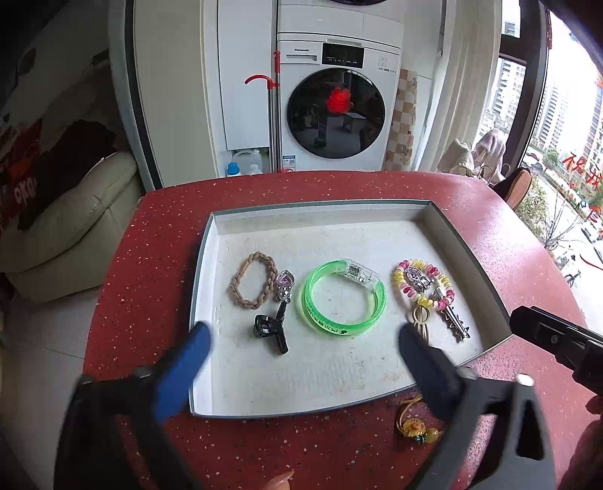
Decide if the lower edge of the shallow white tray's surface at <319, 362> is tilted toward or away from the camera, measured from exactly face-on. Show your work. Normal (right, down, forward): [0.02, -0.70, -0.71]
Result: Toward.
